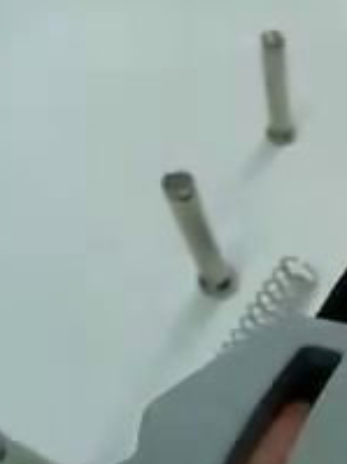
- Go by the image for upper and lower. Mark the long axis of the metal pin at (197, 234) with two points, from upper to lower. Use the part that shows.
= (174, 172) and (225, 294)
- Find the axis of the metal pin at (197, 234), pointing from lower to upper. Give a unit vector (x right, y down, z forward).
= [-0.24, -0.59, -0.77]
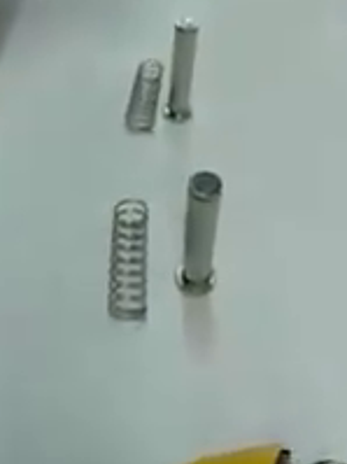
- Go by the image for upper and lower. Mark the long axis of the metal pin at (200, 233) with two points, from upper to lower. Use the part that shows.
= (206, 172) and (195, 295)
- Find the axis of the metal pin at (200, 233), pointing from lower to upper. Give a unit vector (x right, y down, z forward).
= [0.01, -0.61, -0.79]
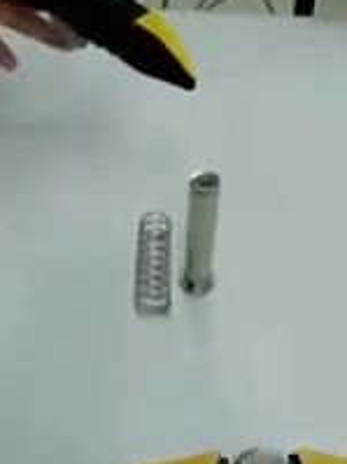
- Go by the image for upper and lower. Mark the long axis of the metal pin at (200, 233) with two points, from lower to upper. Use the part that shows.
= (197, 295) and (205, 170)
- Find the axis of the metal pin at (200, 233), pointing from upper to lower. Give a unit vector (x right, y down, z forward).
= [-0.01, 0.73, 0.68]
